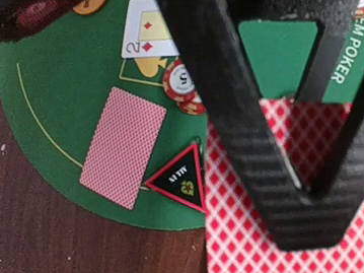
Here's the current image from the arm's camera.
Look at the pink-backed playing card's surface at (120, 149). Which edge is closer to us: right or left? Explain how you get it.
Normal (right, down, forward): x=-0.29, y=-0.08, z=-0.95
Result: the right edge
